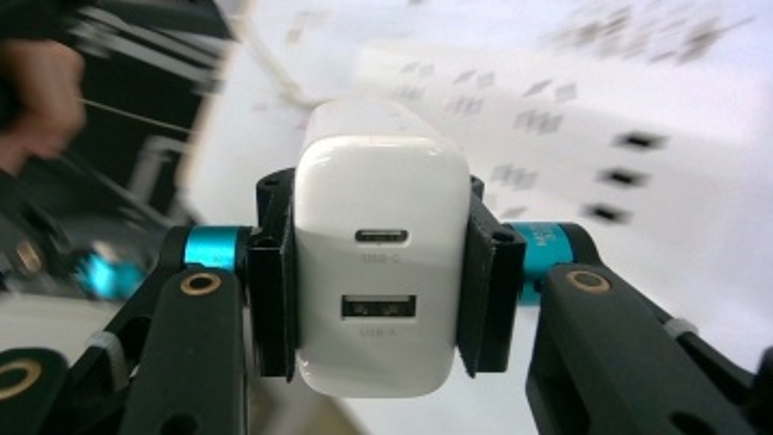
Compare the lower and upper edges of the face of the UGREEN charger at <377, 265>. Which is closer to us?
upper
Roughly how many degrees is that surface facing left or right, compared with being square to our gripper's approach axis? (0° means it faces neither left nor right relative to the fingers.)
left by 2°
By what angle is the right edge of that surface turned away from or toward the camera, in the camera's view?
away by 6°
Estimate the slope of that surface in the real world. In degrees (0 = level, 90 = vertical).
60°
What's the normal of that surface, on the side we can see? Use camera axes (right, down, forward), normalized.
(0.12, 0.32, -0.94)
